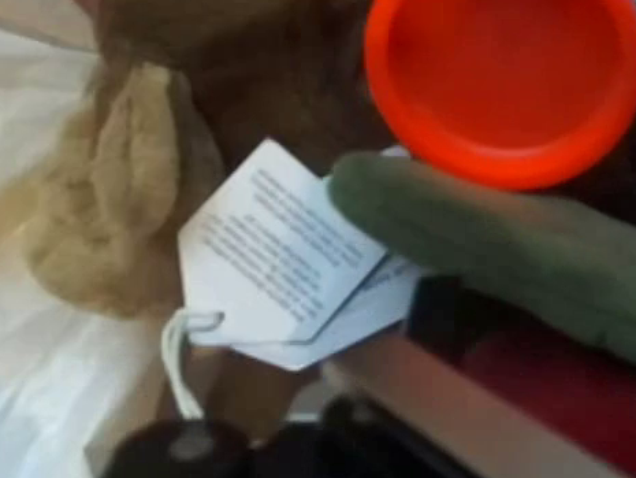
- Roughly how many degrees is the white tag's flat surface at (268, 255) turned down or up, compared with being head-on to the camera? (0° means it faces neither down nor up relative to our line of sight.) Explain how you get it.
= Normal (right, down, forward): x=-0.22, y=0.14, z=-0.96
Result: Down by 10°.
